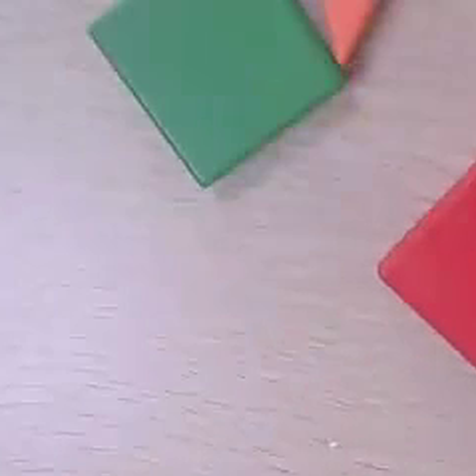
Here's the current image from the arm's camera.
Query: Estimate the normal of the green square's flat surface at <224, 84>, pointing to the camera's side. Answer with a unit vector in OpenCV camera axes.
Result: x=-0.14, y=0.19, z=-0.97
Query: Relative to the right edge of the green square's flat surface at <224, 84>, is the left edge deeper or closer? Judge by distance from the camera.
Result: deeper
